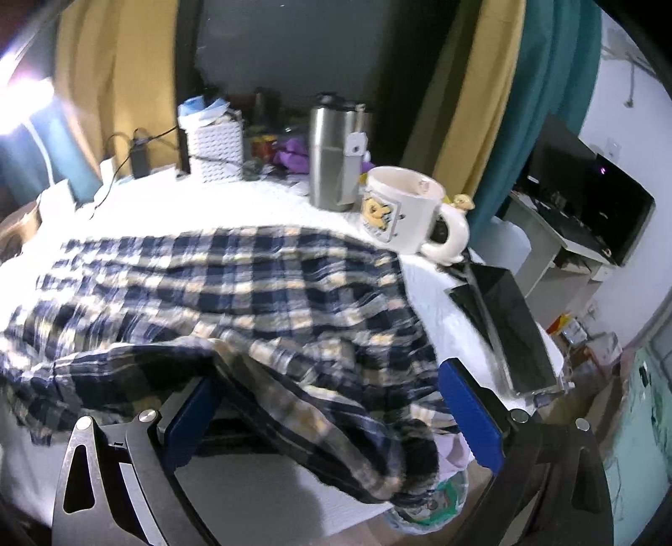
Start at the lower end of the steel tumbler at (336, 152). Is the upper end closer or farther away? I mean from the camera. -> closer
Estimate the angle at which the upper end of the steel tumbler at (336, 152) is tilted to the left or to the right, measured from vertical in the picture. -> right by 5 degrees
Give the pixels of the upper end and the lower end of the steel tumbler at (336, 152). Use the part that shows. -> (341, 94) and (331, 211)
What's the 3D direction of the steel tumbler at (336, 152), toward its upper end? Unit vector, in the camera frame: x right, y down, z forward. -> [0.08, -0.76, -0.65]
